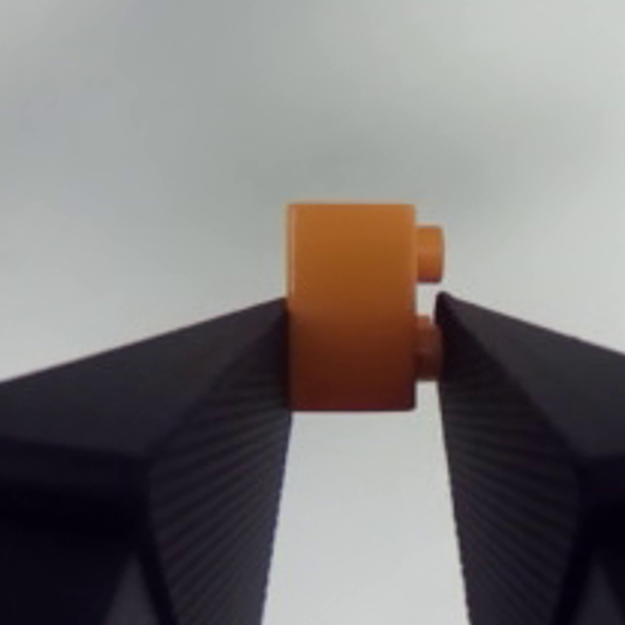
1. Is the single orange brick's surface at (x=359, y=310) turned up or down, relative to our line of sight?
down
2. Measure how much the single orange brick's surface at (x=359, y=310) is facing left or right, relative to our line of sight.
0°
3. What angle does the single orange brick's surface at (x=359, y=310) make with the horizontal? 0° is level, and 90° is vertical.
20°
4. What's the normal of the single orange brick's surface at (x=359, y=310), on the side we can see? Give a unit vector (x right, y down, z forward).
[-0.07, 0.15, -0.99]
